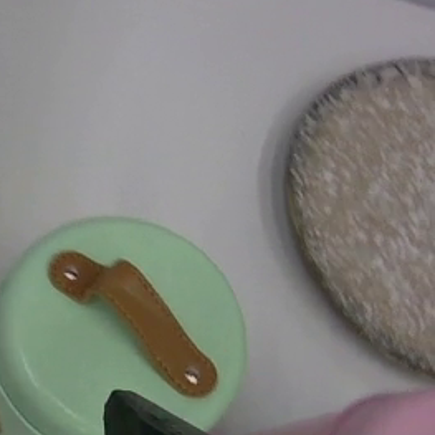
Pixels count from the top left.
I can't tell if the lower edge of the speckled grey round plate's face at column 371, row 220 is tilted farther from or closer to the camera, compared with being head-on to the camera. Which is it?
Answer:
Closer to the camera.
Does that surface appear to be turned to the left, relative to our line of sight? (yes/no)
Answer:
No.
